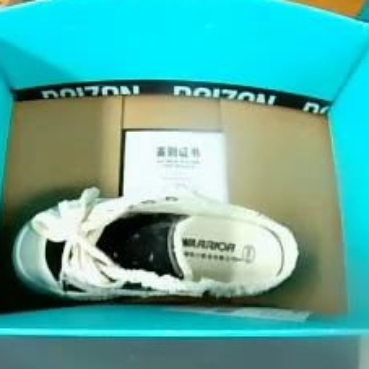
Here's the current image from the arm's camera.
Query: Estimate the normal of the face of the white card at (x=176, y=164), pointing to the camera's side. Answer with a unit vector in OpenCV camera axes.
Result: x=0.04, y=-0.34, z=-0.94
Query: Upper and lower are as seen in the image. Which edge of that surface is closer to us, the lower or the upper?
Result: the lower edge
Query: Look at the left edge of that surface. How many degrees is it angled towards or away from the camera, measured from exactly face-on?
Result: towards the camera by 1 deg
